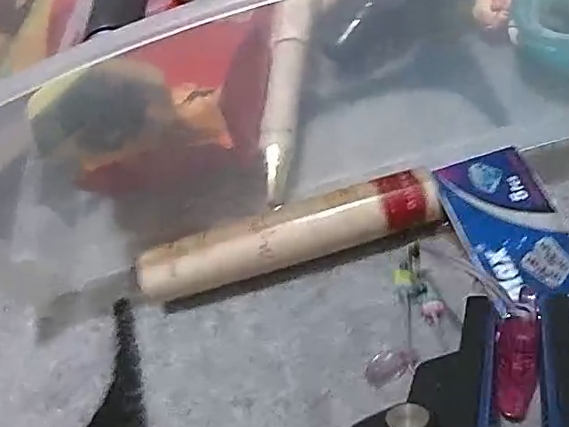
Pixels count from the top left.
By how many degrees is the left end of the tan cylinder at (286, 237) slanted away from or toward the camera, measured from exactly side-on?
away by 8 degrees
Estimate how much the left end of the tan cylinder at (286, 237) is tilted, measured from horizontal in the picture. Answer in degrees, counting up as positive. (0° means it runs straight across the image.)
-19
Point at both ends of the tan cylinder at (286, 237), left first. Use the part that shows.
(139, 288) and (435, 186)
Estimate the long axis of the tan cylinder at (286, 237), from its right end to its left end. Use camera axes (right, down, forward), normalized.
[-0.94, 0.31, 0.11]
